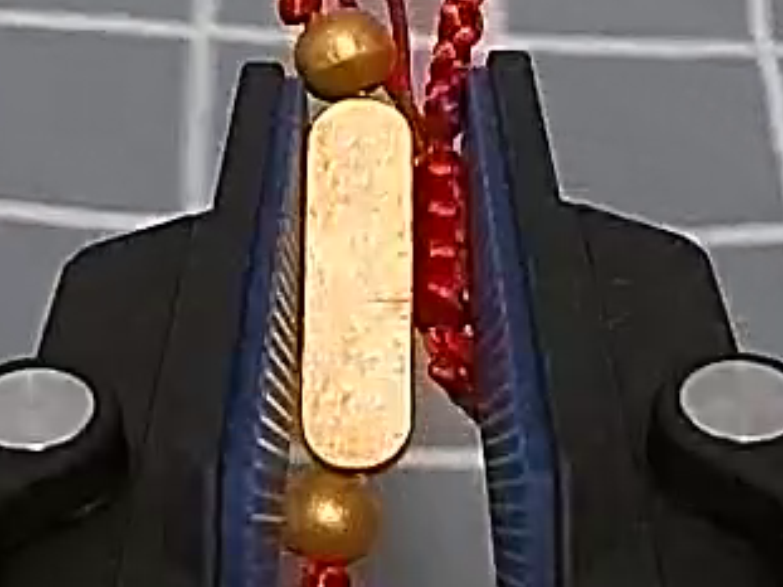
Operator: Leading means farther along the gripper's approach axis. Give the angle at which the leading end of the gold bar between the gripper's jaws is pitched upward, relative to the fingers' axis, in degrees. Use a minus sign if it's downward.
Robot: 38
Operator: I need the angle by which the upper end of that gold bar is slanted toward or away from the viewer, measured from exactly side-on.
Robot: away by 17°
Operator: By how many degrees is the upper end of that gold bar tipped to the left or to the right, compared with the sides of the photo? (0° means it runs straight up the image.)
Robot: right by 1°
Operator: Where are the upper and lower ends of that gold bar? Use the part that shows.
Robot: column 356, row 96 and column 350, row 472
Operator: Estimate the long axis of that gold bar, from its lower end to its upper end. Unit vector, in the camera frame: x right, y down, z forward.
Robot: [0.01, -0.96, 0.28]
